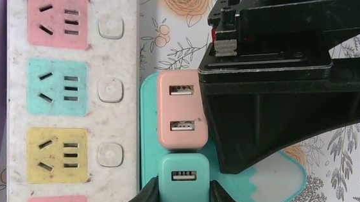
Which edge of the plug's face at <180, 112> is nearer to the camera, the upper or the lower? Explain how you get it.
Normal (right, down, forward): x=0.05, y=-0.22, z=-0.97
Result: lower

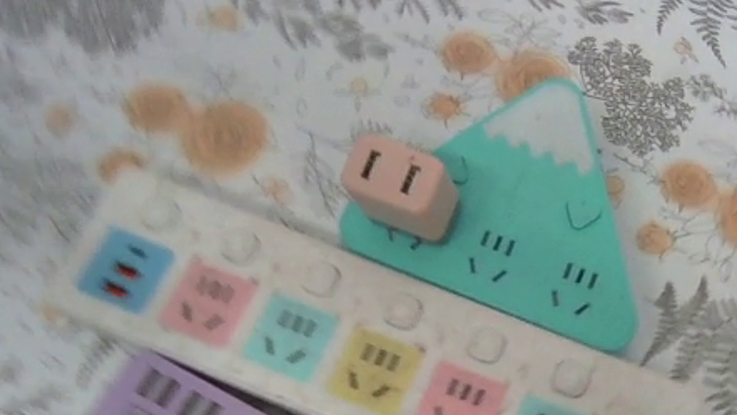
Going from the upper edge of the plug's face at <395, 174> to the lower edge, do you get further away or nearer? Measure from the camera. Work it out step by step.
Normal (right, down, forward): x=-0.27, y=-0.37, z=-0.89
Result: nearer

